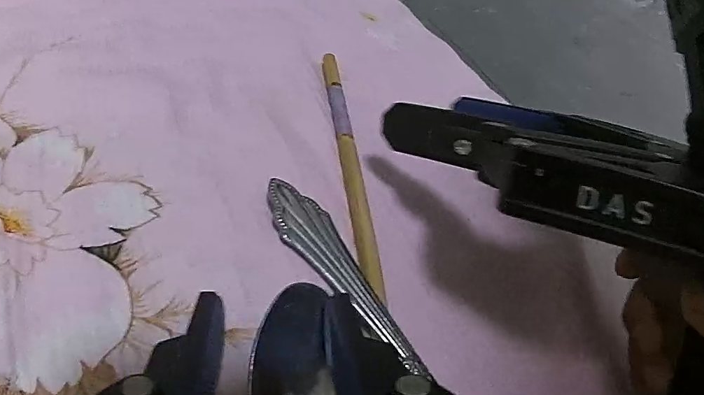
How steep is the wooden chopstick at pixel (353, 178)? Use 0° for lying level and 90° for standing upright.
1°
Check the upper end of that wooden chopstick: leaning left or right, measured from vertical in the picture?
left
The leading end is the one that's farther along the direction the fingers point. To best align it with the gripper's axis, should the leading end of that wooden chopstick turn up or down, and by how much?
turn it down by 36°
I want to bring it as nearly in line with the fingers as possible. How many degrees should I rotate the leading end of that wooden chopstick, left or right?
turn it right by 2°
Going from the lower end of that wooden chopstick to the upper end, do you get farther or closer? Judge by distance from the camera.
farther
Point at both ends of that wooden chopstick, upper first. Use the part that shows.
(326, 54) and (375, 303)
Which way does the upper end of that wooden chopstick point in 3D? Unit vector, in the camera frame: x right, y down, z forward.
(-0.14, -0.78, 0.61)
